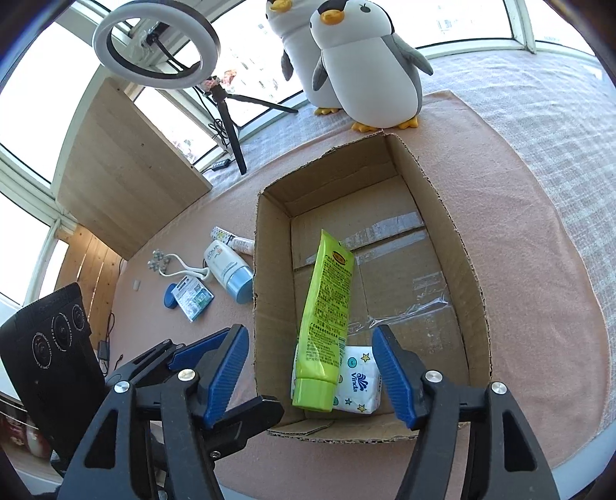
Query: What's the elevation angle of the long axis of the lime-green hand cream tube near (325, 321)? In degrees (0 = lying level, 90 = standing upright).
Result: 13 degrees
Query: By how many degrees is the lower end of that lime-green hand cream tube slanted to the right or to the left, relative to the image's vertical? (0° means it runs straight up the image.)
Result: 8 degrees left
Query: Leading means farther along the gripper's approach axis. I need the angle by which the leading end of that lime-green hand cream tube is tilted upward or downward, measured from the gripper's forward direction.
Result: 39 degrees up
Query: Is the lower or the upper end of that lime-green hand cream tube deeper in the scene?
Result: upper
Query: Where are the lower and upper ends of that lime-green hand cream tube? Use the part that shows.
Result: (312, 410) and (336, 231)
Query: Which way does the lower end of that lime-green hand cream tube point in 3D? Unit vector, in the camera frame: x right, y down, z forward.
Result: (-0.16, 0.76, -0.63)
